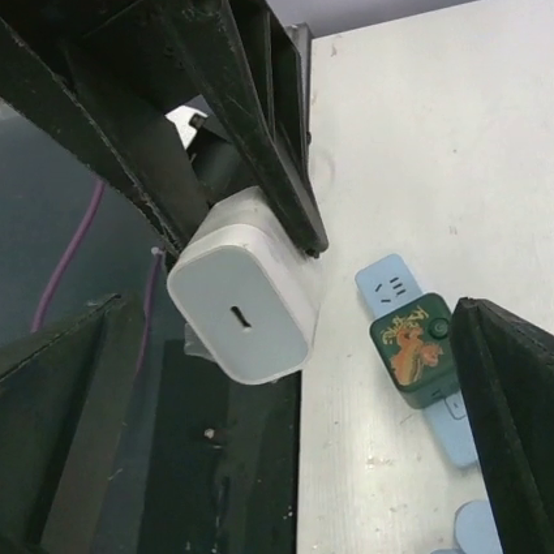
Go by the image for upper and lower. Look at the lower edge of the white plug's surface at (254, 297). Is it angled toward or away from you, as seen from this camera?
away from me
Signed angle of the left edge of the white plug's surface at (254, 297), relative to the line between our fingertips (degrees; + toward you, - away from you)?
-3
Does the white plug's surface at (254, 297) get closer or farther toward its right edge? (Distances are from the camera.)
closer
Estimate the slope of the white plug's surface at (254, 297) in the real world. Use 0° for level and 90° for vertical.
57 deg
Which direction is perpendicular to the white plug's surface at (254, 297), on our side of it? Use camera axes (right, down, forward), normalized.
x=-0.09, y=0.51, z=-0.86
